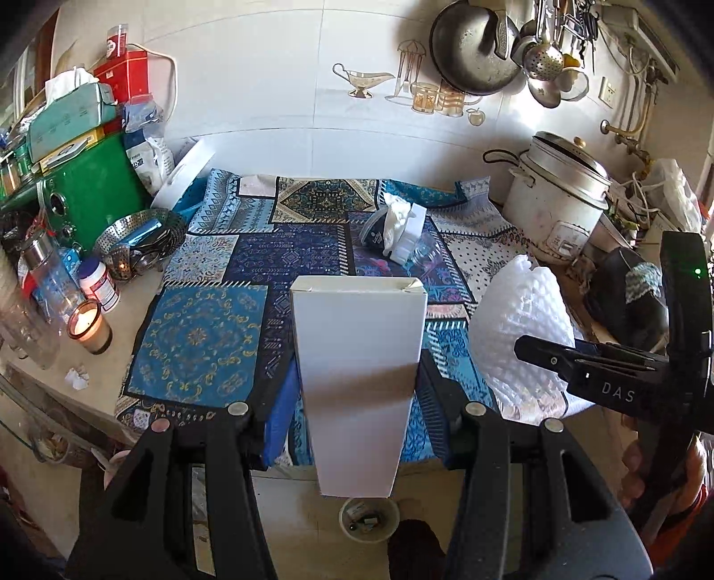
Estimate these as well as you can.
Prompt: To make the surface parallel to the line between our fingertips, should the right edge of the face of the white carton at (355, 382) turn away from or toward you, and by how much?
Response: Turn it away from me by 1°.

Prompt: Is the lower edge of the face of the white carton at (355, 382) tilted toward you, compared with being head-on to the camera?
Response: No.

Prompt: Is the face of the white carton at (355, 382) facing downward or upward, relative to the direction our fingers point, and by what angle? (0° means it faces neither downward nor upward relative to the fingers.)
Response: Down by 4°.

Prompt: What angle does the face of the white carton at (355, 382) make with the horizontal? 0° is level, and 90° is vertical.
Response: 64°.

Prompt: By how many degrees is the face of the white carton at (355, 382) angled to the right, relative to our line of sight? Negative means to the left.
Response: -1

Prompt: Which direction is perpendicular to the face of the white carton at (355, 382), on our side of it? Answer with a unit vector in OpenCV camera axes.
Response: (-0.01, 0.33, -0.94)

